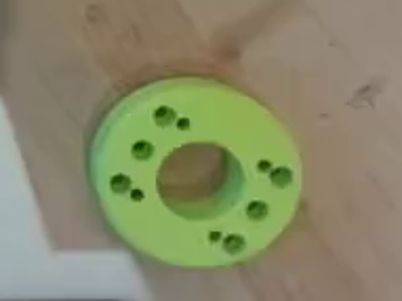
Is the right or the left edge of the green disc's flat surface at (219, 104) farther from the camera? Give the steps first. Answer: Normal (right, down, forward): x=0.35, y=0.29, z=-0.89
Result: Right.
